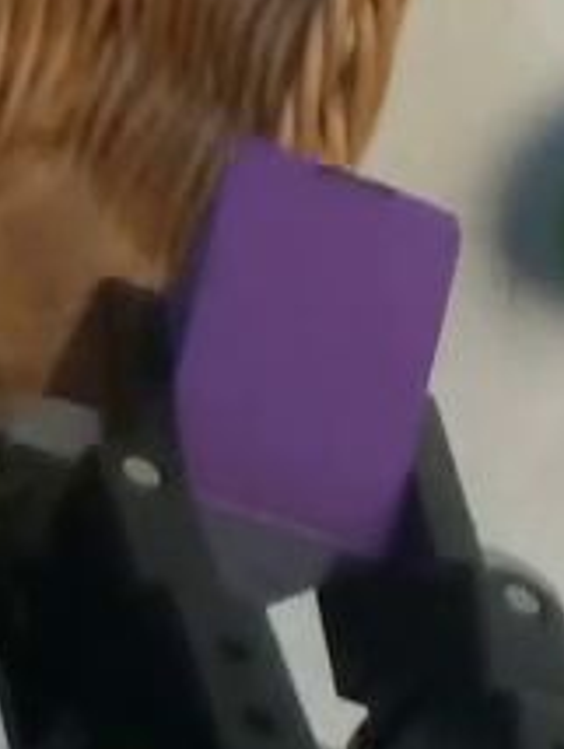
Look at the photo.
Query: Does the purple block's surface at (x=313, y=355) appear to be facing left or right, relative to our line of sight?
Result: Right
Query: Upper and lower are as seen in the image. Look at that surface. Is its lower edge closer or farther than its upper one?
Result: Closer
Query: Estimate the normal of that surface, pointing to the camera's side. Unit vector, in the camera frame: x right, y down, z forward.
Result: (0.29, -0.32, -0.90)
